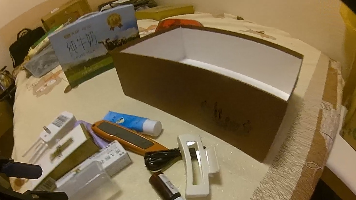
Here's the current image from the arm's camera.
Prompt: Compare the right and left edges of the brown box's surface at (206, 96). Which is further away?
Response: the left edge

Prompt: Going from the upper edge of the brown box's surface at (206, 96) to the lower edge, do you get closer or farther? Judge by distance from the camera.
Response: farther

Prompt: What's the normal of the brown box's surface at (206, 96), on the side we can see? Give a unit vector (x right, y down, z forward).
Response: [-0.62, 0.51, -0.60]

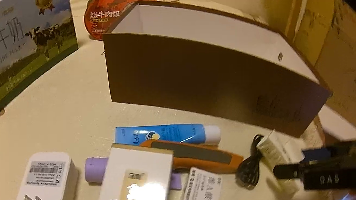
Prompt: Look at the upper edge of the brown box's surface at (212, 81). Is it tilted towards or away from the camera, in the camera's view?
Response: towards the camera

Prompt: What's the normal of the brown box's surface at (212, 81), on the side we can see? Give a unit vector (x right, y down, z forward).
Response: [-0.06, 0.64, -0.77]

